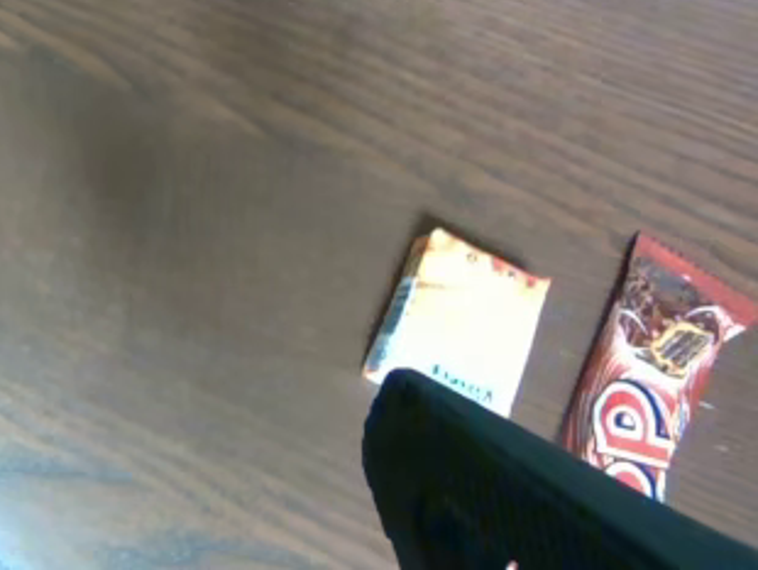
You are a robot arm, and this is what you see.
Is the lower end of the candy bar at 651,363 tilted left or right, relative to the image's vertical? left
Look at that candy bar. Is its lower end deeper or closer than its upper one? closer
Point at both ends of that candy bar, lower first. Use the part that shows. 608,478 and 694,248
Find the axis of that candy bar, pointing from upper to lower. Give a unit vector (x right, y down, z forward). x=-0.41, y=0.80, z=-0.43
